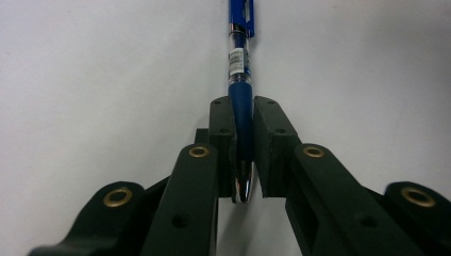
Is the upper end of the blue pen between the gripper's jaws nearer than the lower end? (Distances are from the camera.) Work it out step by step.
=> Ends: upper (238, 0); lower (245, 202)
Axis, lower to upper (right, down, forward): x=0.00, y=-0.89, z=0.46
Result: no
